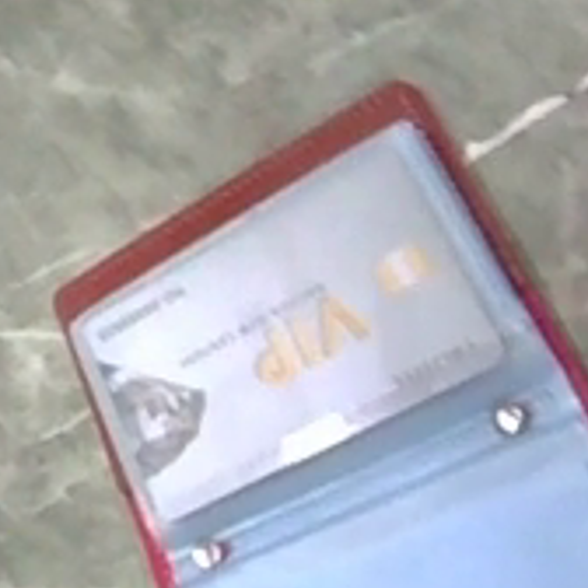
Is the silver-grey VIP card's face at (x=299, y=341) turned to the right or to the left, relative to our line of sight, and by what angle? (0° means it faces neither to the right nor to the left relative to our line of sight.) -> left by 25°
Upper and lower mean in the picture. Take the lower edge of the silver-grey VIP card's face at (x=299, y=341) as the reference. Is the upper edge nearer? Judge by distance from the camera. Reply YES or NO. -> NO
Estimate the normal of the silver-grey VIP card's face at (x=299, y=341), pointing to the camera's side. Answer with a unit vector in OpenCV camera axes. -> x=-0.43, y=-0.18, z=-0.89
